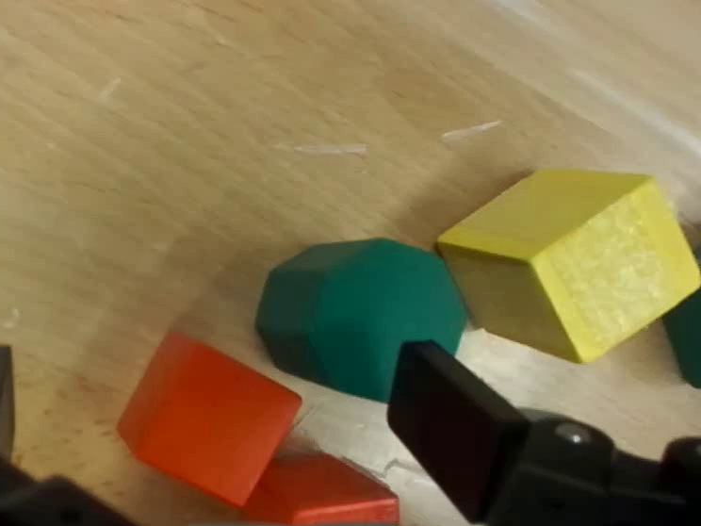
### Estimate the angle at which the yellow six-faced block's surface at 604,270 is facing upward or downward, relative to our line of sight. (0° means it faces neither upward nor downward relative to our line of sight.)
downward by 3°

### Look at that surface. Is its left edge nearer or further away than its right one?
nearer

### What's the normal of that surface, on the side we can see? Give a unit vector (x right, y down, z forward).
(0.44, 0.02, -0.90)

